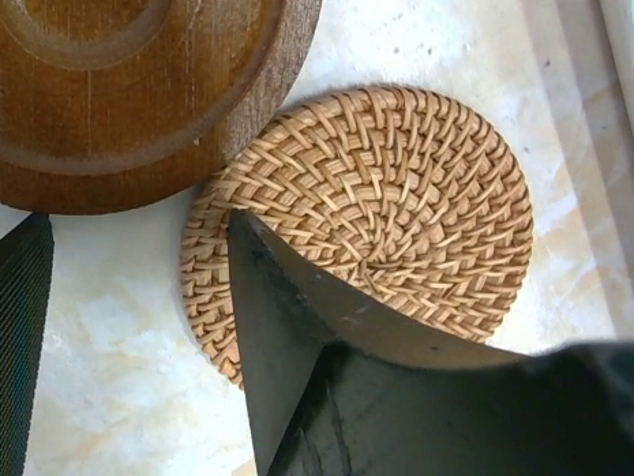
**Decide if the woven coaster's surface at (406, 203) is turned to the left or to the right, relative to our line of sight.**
Right

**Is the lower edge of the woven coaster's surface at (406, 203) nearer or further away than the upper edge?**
Further away

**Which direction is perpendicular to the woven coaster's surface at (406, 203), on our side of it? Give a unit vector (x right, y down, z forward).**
x=0.39, y=0.39, z=-0.83

